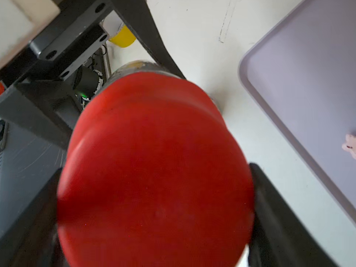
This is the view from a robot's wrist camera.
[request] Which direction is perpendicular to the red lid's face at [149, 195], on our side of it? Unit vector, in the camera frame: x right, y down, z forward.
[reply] x=0.19, y=0.32, z=-0.93
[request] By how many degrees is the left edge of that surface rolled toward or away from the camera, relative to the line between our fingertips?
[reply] Toward by 5 degrees
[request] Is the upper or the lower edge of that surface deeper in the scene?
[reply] Lower
